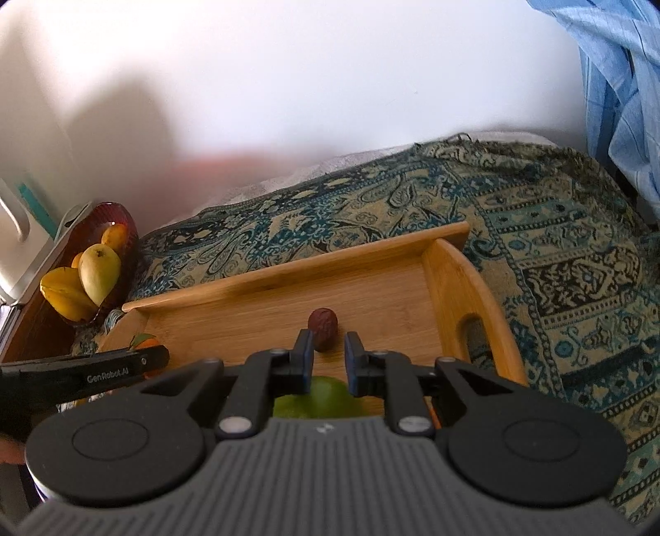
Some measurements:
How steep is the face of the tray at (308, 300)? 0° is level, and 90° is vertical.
3 degrees
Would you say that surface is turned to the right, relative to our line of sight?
No
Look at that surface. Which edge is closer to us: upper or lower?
Lower
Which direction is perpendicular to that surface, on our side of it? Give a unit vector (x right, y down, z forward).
[-0.32, -0.64, -0.69]
